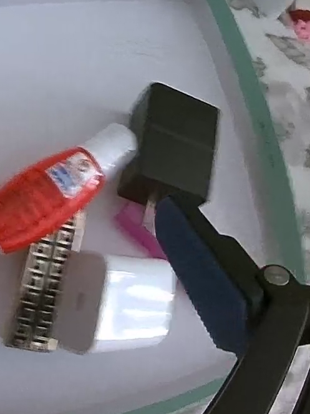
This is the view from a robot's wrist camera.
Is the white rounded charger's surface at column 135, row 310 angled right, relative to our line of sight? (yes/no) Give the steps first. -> Normal (right, down, forward): x=0.75, y=-0.03, z=-0.66
Result: Yes
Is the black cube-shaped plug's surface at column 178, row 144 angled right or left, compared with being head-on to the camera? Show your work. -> Normal (right, down, forward): x=0.44, y=-0.24, z=-0.87
Result: Right
